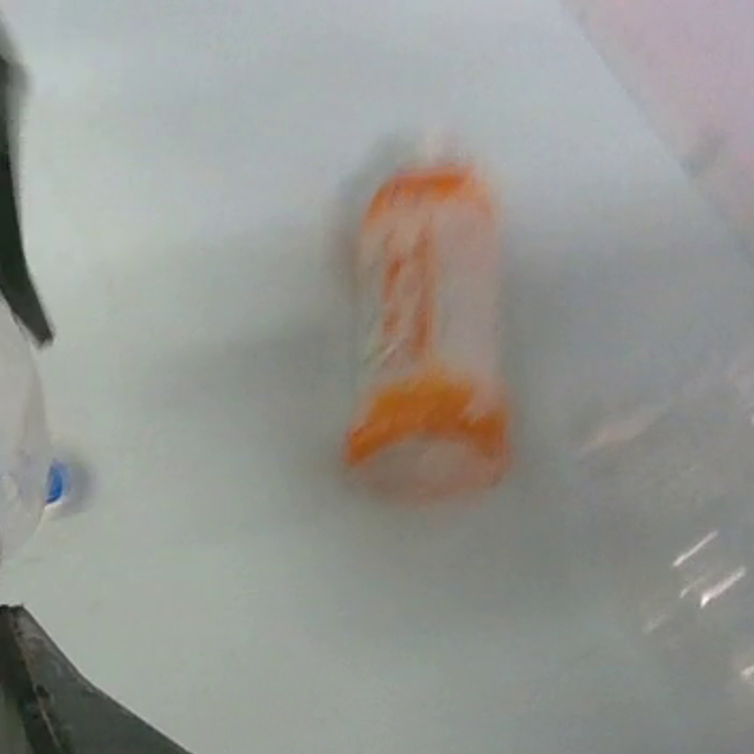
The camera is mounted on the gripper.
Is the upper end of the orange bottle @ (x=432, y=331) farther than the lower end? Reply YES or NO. YES
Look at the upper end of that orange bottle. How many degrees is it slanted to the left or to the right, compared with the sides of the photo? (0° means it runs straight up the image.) 1° left
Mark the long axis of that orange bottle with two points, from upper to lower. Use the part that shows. (x=429, y=156) and (x=435, y=498)
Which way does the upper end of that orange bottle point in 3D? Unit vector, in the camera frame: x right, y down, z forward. x=-0.01, y=-0.80, z=0.59
